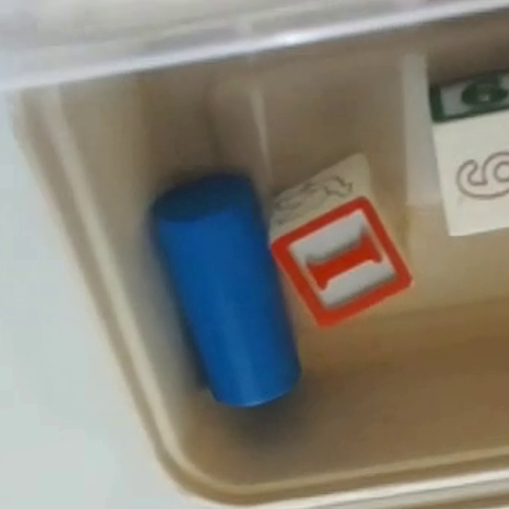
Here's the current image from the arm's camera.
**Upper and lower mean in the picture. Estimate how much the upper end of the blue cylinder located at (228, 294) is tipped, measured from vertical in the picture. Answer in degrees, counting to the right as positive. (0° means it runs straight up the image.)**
-17

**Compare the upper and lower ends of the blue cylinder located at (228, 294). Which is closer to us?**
The upper end.

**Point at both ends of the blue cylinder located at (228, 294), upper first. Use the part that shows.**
(193, 179) and (262, 403)

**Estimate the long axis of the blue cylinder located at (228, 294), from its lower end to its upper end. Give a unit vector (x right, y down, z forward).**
(-0.25, -0.87, -0.42)

